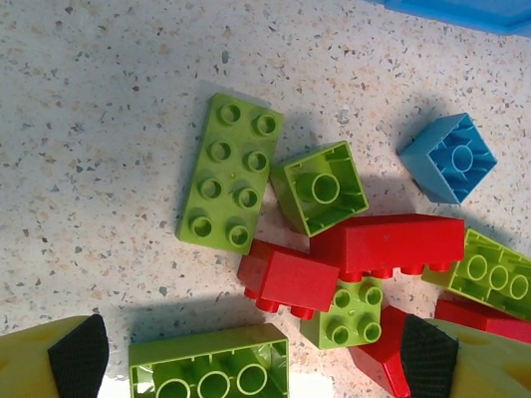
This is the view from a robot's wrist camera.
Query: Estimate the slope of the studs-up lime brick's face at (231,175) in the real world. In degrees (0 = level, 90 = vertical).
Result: 1 degree.
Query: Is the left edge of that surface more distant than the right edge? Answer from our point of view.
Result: No.
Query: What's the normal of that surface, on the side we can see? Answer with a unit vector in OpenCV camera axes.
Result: x=0.34, y=0.05, z=-0.94
